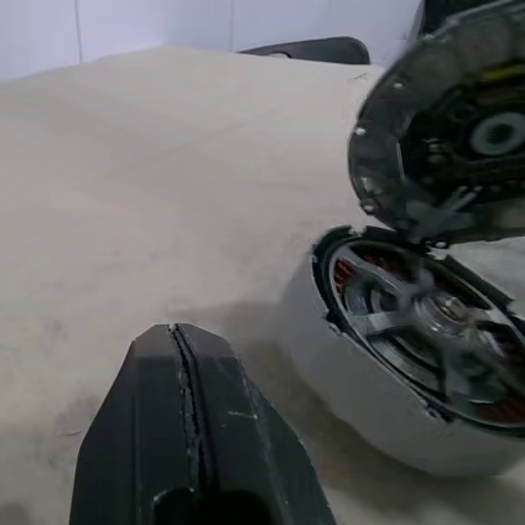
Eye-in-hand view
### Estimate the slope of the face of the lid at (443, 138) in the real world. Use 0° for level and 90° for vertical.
86 degrees

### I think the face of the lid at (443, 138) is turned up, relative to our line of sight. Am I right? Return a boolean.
false

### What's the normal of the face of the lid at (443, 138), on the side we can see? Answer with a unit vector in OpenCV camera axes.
[-0.28, 0.53, -0.80]

